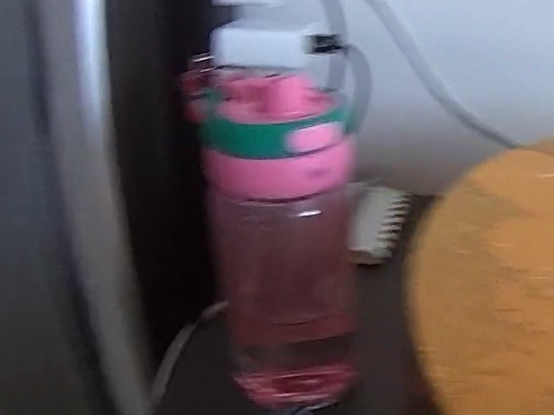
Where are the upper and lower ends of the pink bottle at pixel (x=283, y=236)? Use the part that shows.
(x=276, y=63) and (x=302, y=408)
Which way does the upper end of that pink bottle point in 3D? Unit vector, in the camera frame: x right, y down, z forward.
[-0.07, -0.90, -0.43]
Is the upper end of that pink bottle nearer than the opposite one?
Yes.
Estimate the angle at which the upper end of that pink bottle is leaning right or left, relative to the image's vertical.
Left by 4 degrees.
